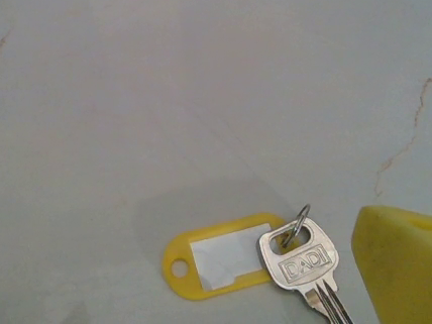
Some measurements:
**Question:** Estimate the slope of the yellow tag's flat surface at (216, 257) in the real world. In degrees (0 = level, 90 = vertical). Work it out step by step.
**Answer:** Normal (right, down, forward): (0.05, -0.42, -0.90)
Up: (0.03, -0.43, -0.90)
Result: 1°

